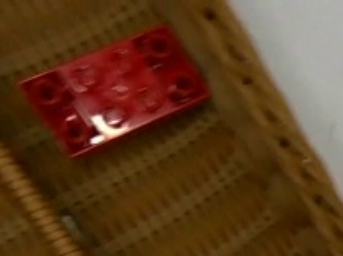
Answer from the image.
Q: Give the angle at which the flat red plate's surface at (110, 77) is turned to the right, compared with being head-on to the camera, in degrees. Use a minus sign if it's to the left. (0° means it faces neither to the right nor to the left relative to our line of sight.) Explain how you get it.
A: Normal (right, down, forward): [0.06, -0.23, -0.97]
Result: 0
